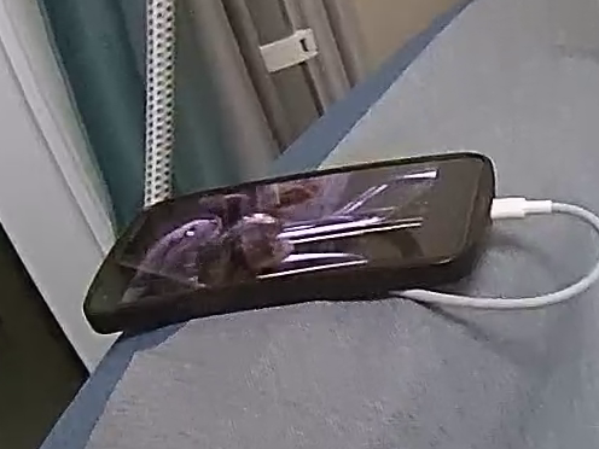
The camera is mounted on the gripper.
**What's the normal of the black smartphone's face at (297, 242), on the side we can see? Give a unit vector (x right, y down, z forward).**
(-0.27, -0.82, -0.51)

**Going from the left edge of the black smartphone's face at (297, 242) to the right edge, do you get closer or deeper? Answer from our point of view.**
Closer.

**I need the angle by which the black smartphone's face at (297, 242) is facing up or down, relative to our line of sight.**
Up by 57°.

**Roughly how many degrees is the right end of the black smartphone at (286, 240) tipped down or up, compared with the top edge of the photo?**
Up by 11°.

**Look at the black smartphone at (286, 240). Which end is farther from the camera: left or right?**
Left.

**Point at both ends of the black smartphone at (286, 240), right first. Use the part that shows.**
(496, 207) and (81, 289)

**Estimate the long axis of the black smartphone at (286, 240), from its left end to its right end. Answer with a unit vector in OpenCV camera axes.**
(0.95, -0.14, -0.27)

